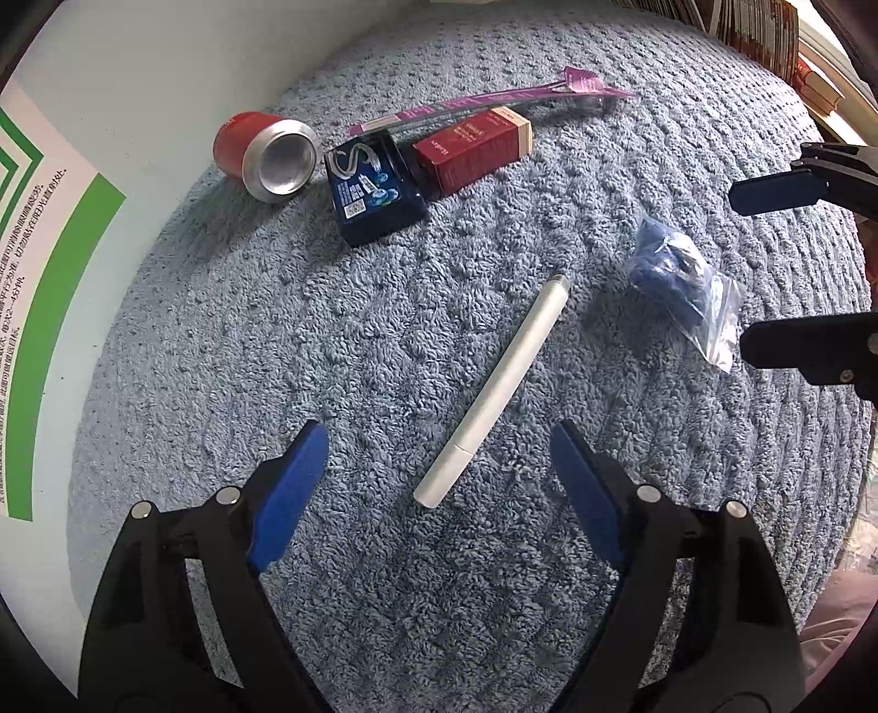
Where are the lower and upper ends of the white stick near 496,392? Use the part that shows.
421,504 and 565,276
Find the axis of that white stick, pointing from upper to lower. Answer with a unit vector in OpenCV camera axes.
(-0.55, 0.82, -0.13)
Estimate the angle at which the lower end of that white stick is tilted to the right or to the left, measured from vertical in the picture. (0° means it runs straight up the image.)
32 degrees left
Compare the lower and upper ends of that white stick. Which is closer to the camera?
lower
